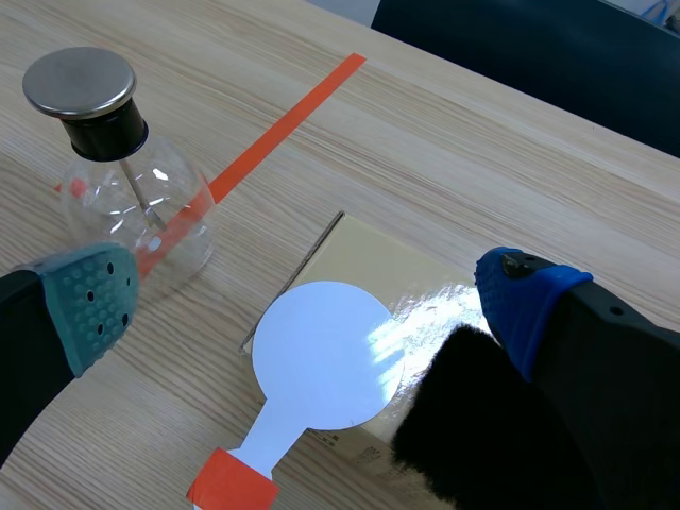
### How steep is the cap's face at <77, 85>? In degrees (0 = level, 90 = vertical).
2°.

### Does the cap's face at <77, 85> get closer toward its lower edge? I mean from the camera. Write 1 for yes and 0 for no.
1

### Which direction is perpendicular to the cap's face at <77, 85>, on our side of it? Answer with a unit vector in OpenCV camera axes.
x=0.09, y=-0.51, z=-0.86

